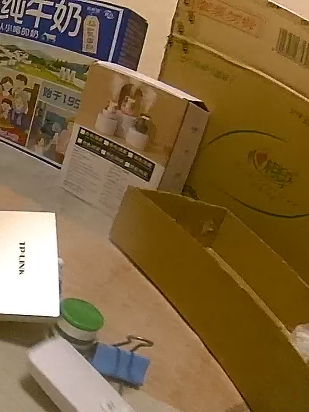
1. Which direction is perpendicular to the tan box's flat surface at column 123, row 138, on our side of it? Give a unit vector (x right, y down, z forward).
(-0.31, 0.11, -0.94)
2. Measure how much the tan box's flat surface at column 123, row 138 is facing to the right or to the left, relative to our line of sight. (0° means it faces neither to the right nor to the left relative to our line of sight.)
Left by 22 degrees
